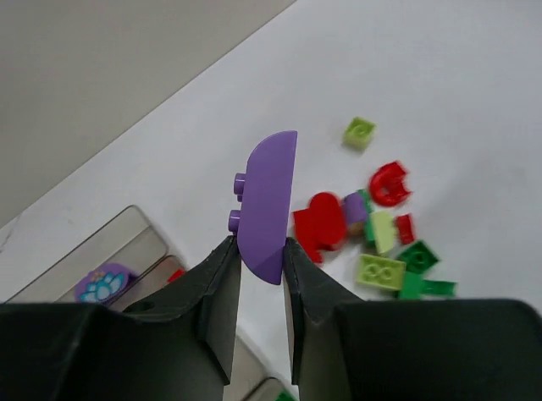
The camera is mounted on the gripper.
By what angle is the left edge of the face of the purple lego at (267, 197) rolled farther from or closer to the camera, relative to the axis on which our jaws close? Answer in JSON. {"direction": "farther", "degrees": 2}
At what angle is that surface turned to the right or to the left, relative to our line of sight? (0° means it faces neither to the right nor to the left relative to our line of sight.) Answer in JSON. {"direction": "left", "degrees": 4}
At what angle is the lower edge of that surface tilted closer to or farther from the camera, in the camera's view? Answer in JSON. {"direction": "closer", "degrees": 11}
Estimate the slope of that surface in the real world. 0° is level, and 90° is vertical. 13°
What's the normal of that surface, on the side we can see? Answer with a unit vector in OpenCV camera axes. x=-0.05, y=-0.19, z=-0.98
